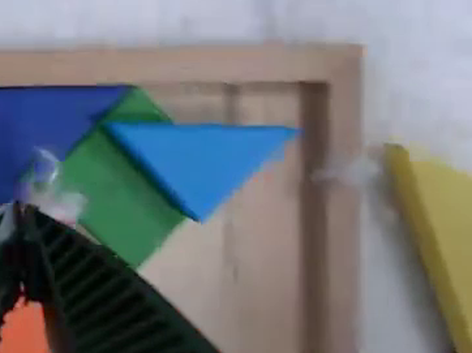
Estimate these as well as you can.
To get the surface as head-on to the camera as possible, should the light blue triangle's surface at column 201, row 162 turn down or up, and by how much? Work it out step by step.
Normal (right, down, forward): (0.50, -0.01, -0.86)
Result: Turn it 2° down.
